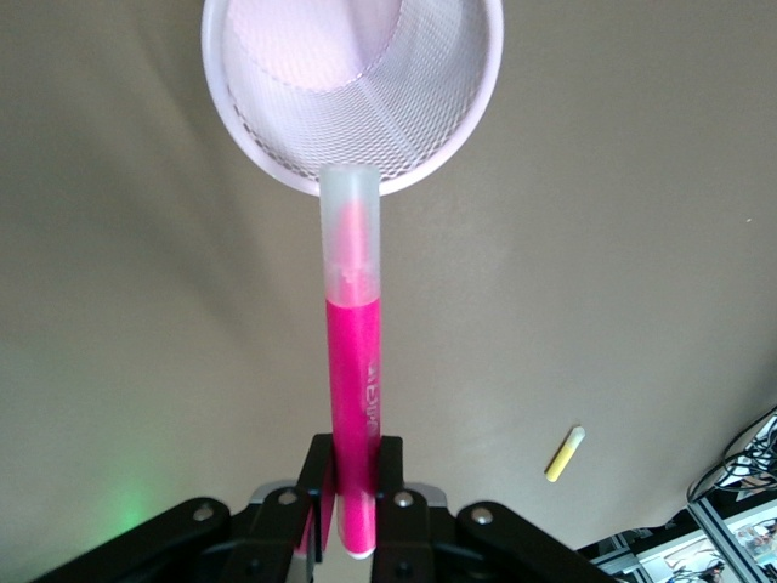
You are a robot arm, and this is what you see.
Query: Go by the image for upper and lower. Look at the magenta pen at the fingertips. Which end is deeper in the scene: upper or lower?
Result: lower
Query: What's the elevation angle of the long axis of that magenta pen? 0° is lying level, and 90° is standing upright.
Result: 24°
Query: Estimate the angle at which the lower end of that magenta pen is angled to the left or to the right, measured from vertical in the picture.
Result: 1° right
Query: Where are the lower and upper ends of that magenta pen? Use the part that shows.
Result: x=359, y=558 and x=350, y=165
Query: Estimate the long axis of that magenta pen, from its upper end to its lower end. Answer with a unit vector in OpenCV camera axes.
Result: [0.00, 0.95, 0.31]
